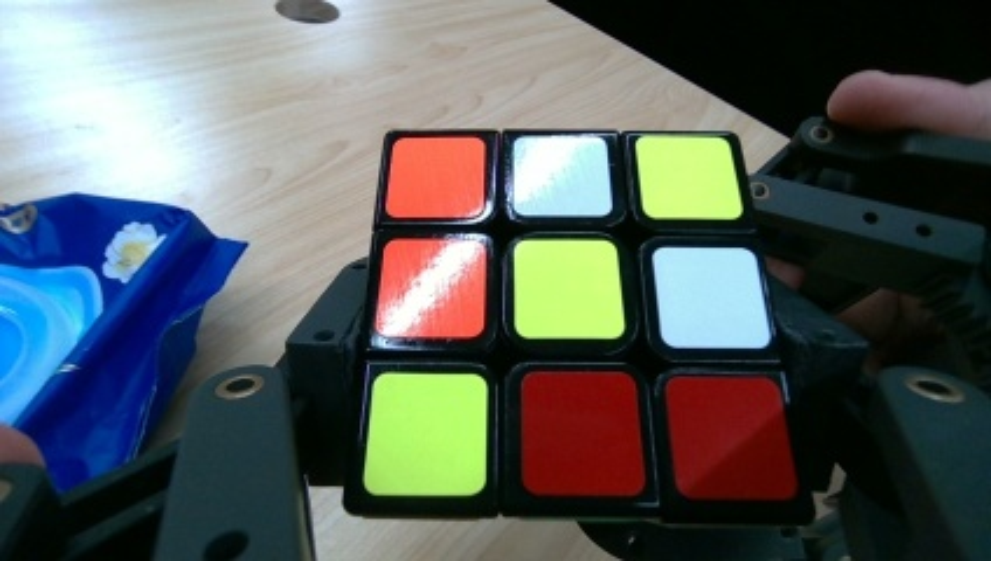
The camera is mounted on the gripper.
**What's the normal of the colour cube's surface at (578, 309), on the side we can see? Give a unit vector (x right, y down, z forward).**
[-0.03, -0.38, -0.92]

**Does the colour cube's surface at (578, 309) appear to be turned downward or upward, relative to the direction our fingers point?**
Upward

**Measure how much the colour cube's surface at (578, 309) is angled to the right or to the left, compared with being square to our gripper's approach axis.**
To the left by 3°

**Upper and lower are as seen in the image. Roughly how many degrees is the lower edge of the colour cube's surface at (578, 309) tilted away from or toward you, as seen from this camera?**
Toward me by 19°

